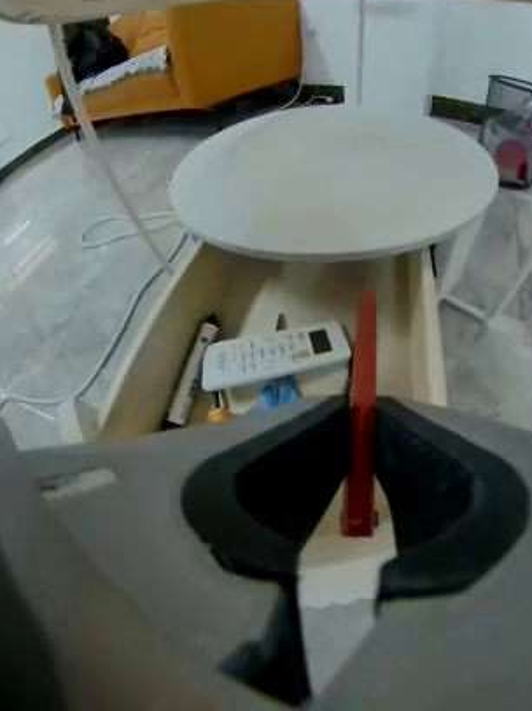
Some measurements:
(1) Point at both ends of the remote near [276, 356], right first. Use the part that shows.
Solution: [347, 339] and [199, 371]
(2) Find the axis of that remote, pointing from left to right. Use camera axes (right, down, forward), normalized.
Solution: x=0.96, y=-0.20, z=-0.20
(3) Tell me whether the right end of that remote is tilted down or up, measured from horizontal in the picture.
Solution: Up.
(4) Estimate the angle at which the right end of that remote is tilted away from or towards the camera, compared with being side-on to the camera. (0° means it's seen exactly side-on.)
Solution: Towards by 10 degrees.
